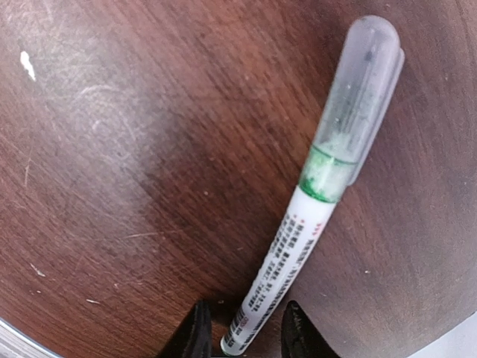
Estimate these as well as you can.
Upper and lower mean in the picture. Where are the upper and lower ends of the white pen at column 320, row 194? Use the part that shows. column 387, row 20 and column 227, row 355
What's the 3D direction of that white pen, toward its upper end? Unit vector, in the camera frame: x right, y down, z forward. [0.28, -0.87, -0.41]
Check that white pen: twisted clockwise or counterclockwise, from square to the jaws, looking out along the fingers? Clockwise
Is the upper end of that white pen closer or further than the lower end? Closer
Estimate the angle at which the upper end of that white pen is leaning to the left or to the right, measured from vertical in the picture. To the right by 25 degrees
